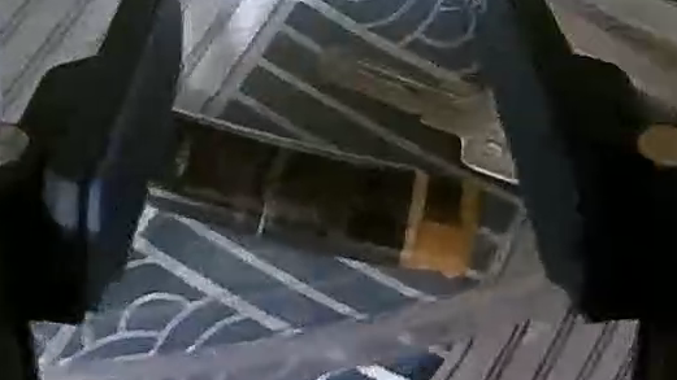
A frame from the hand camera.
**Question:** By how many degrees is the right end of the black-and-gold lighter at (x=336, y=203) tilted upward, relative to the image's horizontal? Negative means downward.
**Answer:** -15

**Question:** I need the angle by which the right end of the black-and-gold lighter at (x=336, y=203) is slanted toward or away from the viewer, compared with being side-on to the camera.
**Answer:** Away from the viewer by 6°

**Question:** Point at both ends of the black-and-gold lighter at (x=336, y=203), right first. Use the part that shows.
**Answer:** (x=511, y=243) and (x=164, y=150)

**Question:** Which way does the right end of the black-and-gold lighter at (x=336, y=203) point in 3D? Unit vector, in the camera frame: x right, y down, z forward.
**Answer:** (0.96, 0.27, 0.10)

